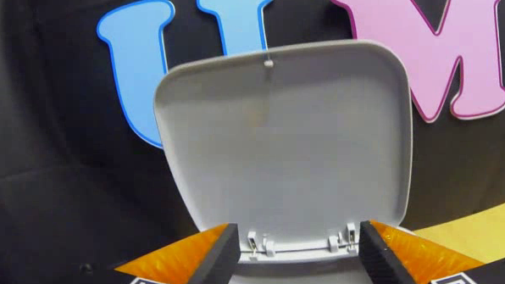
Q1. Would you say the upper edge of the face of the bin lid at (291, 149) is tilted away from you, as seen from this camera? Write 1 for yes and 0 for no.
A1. 0

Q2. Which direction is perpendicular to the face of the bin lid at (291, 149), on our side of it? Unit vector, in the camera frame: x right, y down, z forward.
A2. [-0.12, 0.38, -0.92]

